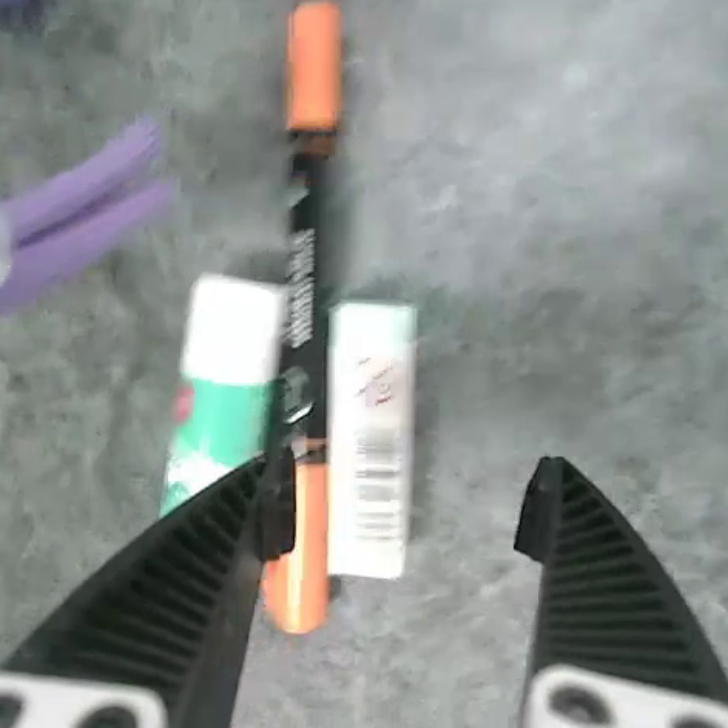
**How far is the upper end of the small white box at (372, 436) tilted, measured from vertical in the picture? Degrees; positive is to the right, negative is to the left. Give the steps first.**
Ends: upper (372, 302); lower (372, 577)
Result: 0

